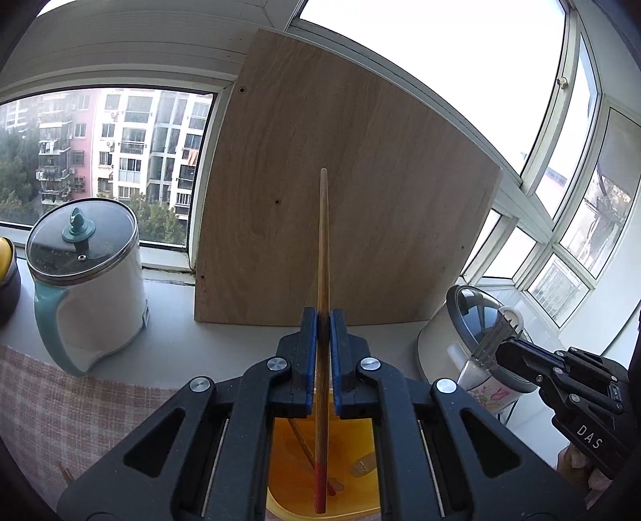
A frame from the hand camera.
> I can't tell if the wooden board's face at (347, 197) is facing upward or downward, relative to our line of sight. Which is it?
downward
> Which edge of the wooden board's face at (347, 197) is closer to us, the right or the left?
the left edge
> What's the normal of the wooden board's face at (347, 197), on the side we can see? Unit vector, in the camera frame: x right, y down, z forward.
[0.34, 0.49, -0.80]
